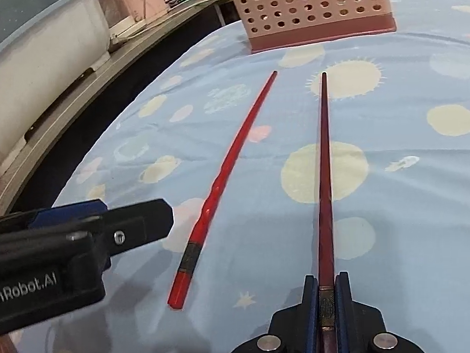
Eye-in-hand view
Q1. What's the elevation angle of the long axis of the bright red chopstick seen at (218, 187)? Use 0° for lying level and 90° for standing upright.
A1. 1°

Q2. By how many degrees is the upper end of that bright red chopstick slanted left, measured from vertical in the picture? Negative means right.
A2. -23

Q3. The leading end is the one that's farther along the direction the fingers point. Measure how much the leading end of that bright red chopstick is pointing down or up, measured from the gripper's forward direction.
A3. up by 39°

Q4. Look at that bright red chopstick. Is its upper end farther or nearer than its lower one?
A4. farther

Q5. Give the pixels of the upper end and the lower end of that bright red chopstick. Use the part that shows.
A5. (276, 70) and (173, 308)

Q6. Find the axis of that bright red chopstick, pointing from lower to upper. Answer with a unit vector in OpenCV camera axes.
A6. x=0.30, y=-0.73, z=0.61

